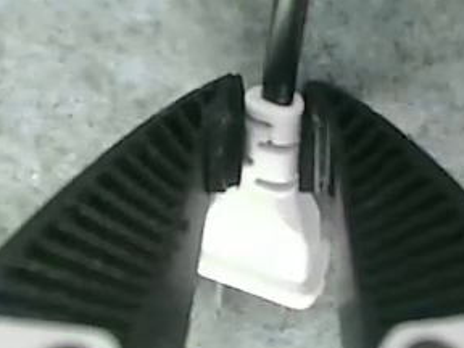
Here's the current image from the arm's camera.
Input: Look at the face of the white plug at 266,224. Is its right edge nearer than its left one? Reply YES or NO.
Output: YES
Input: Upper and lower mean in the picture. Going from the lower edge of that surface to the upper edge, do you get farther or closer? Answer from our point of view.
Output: Closer
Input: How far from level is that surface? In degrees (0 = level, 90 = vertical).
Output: 8°
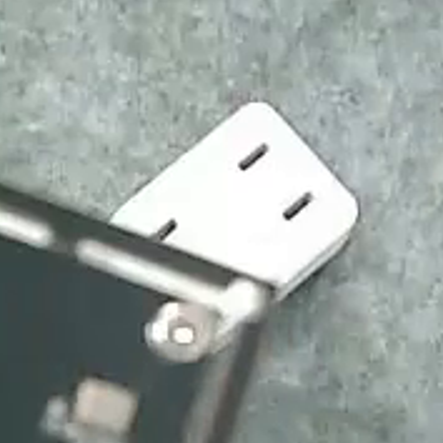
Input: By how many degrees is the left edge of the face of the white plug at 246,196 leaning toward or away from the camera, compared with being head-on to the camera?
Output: 8° toward the camera
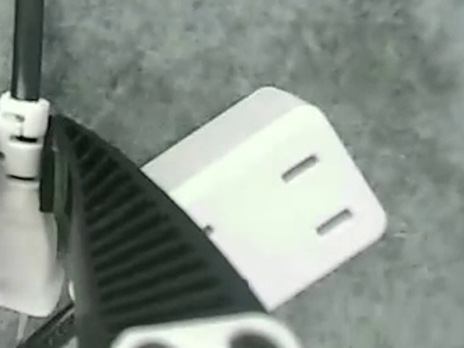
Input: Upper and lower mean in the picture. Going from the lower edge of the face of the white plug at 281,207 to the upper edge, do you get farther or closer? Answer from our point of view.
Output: Closer
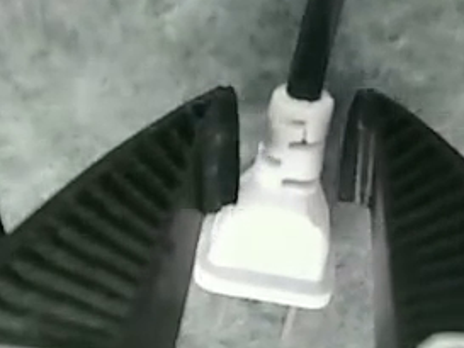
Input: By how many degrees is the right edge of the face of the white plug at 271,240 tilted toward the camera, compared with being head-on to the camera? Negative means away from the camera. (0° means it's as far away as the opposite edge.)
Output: 7
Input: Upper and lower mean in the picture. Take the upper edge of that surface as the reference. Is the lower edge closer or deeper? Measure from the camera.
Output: Deeper
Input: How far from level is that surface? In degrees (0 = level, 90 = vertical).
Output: 10°
